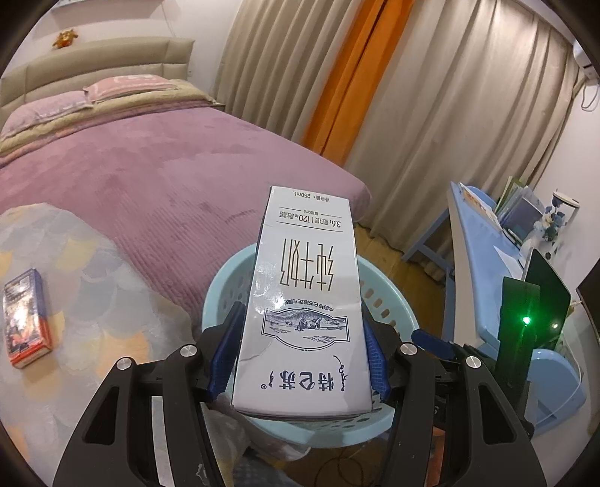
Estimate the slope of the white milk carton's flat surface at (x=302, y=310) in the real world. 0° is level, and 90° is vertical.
16°
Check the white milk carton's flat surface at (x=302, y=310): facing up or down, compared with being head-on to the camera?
Up
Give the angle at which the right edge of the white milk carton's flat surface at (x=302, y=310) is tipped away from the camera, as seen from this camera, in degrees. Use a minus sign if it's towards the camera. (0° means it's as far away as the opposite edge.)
8
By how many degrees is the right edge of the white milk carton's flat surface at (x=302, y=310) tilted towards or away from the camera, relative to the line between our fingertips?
6° away
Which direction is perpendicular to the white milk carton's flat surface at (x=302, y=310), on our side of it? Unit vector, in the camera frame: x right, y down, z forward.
x=0.11, y=-0.62, z=-0.78
